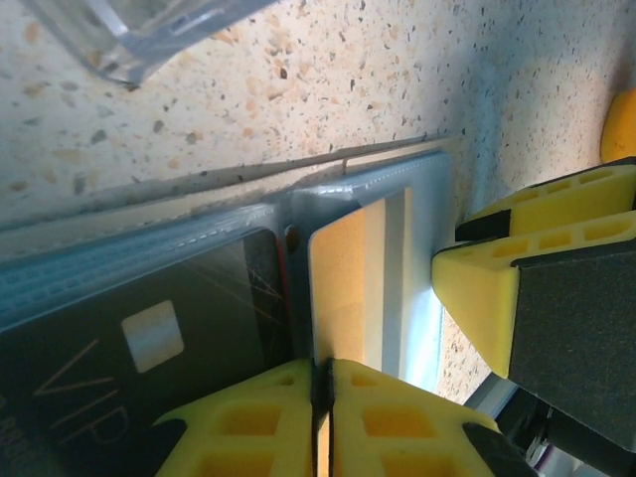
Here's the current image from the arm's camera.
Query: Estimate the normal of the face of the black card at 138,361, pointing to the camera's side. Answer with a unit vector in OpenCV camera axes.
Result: (0.70, 0.15, -0.70)
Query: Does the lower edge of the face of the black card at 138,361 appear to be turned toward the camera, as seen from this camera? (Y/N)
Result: N
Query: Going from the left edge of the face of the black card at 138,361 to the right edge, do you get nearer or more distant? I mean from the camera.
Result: More distant.
